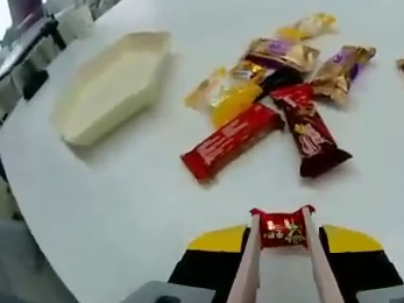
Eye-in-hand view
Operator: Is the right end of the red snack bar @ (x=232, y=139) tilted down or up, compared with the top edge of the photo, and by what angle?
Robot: Up by 37 degrees
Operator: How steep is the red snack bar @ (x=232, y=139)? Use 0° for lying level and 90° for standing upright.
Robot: 2 degrees
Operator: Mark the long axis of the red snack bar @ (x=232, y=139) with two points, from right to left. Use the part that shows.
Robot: (x=274, y=108) and (x=190, y=171)
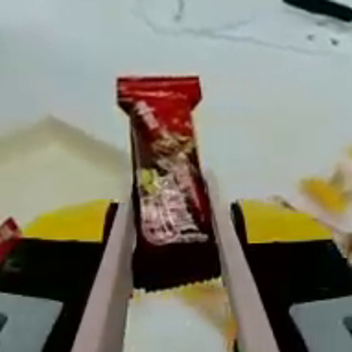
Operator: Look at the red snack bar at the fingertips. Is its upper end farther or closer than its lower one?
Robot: Farther
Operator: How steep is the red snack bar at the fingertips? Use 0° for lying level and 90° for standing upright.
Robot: 5 degrees
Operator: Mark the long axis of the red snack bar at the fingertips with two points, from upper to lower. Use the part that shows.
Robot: (x=156, y=73) and (x=181, y=288)
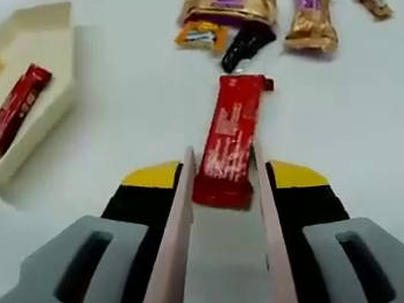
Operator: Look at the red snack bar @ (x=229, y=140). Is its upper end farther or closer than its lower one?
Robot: Farther
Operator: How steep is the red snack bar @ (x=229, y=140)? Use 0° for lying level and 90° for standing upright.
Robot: 4 degrees
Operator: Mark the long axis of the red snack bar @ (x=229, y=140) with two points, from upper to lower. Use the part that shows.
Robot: (x=240, y=72) and (x=216, y=207)
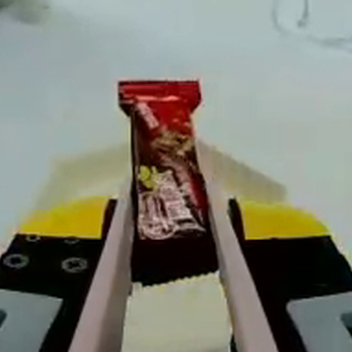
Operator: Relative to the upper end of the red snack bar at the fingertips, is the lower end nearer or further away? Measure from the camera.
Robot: Nearer
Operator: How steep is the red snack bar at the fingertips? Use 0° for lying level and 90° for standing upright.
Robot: 6 degrees
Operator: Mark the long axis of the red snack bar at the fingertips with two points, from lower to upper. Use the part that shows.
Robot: (x=184, y=281) and (x=156, y=77)
